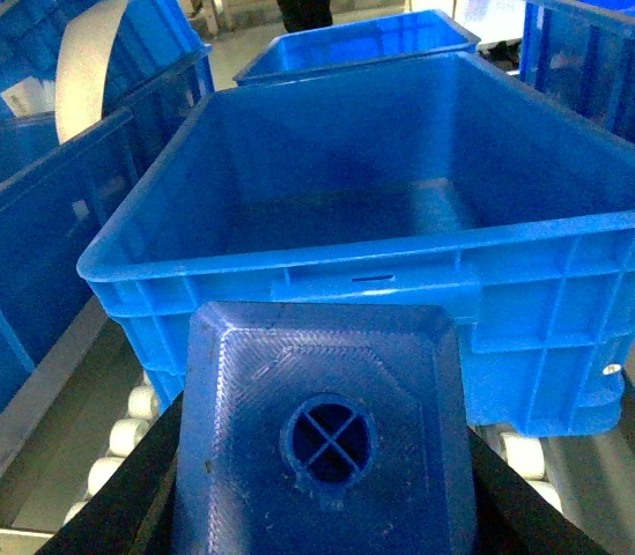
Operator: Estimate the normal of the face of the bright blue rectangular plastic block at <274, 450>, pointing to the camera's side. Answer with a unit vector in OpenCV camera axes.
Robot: [0.06, -0.17, -0.98]
